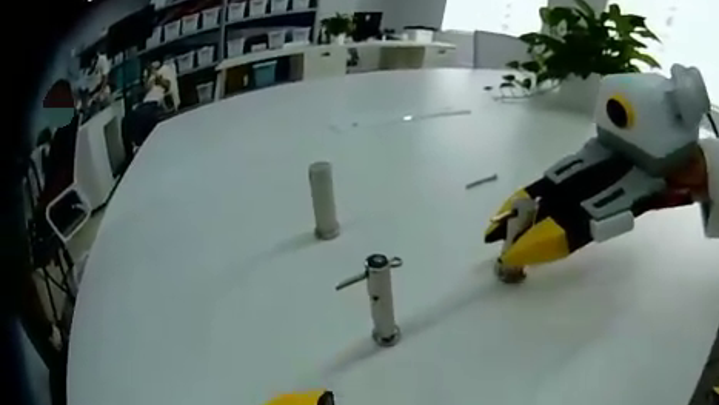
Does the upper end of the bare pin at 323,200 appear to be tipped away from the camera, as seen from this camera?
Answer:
No
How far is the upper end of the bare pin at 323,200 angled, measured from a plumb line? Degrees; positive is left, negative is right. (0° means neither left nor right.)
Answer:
0
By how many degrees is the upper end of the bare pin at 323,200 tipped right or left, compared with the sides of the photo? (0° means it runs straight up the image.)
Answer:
Left by 7 deg
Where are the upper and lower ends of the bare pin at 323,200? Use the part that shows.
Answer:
319,161 and 329,239
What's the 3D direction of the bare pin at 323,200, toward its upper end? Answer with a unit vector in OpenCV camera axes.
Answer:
(-0.08, -0.87, -0.49)
